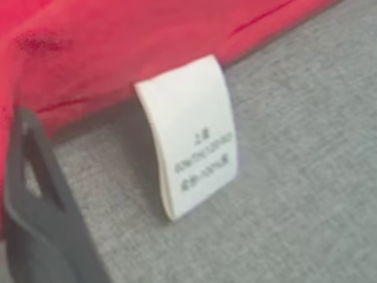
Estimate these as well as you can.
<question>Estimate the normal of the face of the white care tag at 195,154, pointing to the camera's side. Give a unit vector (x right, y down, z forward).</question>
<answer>x=0.78, y=0.21, z=-0.59</answer>
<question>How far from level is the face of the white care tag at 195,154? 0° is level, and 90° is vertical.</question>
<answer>44 degrees</answer>
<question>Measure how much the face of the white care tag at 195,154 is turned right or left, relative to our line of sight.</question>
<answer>54 degrees right</answer>
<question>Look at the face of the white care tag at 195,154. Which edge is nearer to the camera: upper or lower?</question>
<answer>The upper edge</answer>
